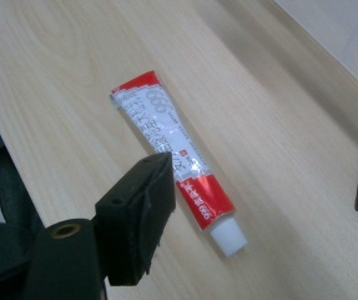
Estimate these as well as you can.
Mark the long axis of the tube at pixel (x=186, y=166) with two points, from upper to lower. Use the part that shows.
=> (x=132, y=79) and (x=239, y=249)
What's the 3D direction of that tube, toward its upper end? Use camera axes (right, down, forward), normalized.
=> x=-0.47, y=-0.75, z=0.47
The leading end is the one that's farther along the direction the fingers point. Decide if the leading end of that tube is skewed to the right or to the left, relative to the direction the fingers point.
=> left
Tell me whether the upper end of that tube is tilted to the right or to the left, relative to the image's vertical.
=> left
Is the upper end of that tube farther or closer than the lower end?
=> farther
